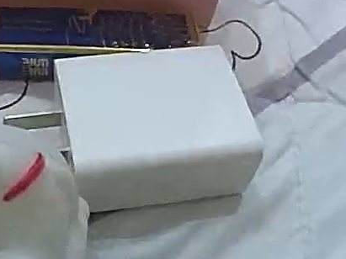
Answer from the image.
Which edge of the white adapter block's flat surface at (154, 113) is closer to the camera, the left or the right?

Left

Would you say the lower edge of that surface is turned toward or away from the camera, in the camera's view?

Toward

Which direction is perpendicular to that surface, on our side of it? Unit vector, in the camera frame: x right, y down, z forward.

x=0.18, y=-0.56, z=-0.81

